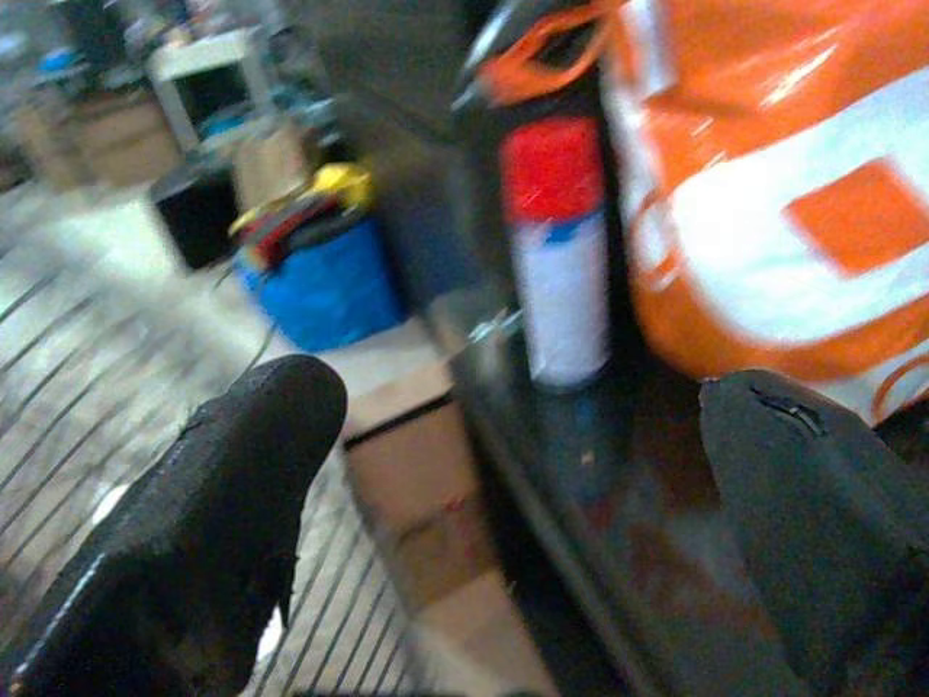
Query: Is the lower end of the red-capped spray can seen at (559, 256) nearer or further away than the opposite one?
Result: further away
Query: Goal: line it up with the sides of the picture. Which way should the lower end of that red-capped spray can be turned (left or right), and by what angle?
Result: turn it 5 degrees left
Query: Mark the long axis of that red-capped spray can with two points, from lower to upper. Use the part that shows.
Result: (571, 387) and (547, 118)
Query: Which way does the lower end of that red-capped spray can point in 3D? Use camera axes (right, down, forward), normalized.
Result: x=0.17, y=0.81, z=0.56
